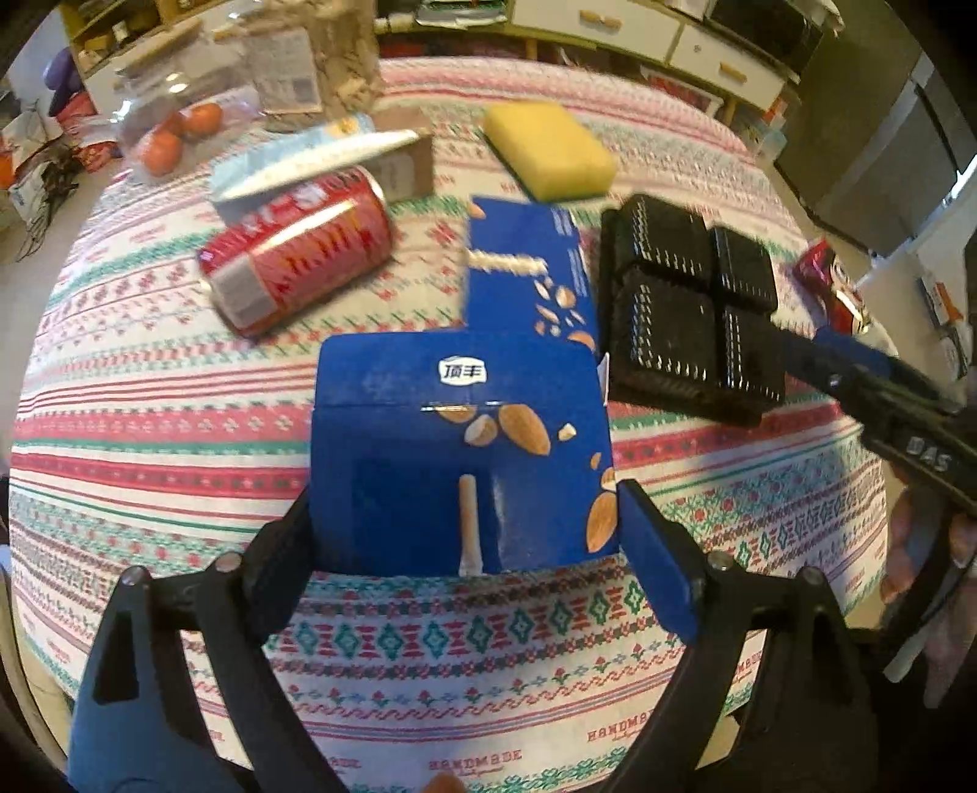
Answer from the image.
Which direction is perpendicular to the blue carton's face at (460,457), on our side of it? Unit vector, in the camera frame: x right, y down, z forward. [0.16, -0.27, -0.95]
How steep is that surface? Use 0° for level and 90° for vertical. 3°.
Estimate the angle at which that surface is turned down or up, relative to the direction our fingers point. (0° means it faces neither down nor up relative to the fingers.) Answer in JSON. {"direction": "up", "degrees": 33}
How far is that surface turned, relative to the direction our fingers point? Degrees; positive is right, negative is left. 7
